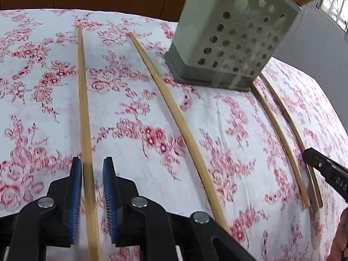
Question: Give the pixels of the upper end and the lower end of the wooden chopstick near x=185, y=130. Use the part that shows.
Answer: x=129, y=32 and x=224, y=234

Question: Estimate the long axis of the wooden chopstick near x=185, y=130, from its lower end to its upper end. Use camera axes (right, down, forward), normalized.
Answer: (-0.39, -0.82, 0.41)

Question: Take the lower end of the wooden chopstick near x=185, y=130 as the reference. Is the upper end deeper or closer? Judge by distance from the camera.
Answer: deeper

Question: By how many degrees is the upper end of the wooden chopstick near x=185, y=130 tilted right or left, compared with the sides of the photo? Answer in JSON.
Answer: {"direction": "left", "degrees": 25}

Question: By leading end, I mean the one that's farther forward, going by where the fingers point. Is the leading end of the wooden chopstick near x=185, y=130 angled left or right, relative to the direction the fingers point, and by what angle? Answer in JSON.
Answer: {"direction": "left", "degrees": 13}

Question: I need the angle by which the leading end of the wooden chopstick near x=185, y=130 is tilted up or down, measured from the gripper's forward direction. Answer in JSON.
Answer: {"direction": "up", "degrees": 37}

